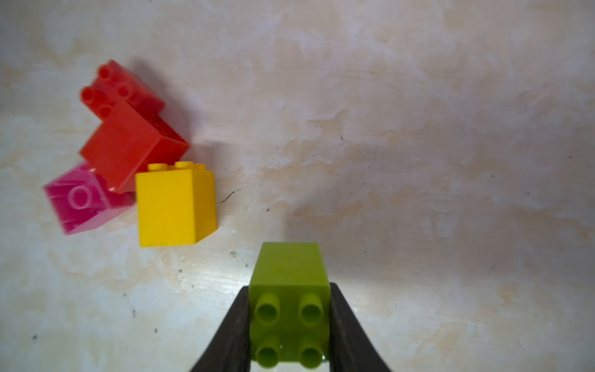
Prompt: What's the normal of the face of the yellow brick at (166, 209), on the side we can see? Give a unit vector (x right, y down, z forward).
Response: [0.03, 0.04, -1.00]

